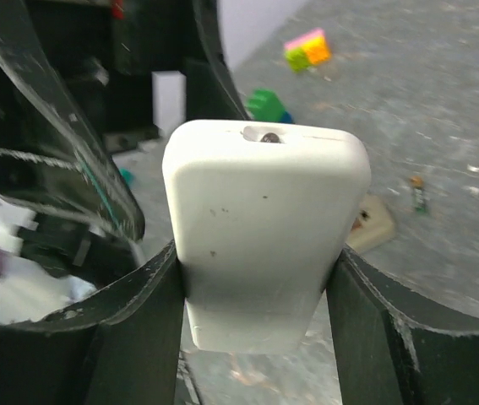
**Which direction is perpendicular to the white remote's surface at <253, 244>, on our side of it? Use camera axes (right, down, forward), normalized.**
[-0.06, 0.71, -0.70]

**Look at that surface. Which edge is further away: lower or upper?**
the lower edge

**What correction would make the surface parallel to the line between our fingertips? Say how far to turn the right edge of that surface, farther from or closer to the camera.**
turn it farther from the camera by 1 degree

